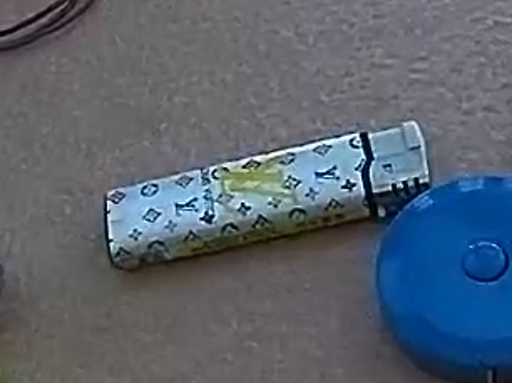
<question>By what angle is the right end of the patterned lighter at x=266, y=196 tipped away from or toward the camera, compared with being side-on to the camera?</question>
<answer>5° toward</answer>
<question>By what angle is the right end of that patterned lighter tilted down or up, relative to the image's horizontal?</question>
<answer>13° up</answer>
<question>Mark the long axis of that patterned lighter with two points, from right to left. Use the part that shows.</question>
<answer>x=429, y=161 and x=103, y=233</answer>
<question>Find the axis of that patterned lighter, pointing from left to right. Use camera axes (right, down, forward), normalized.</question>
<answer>x=0.97, y=-0.22, z=-0.09</answer>
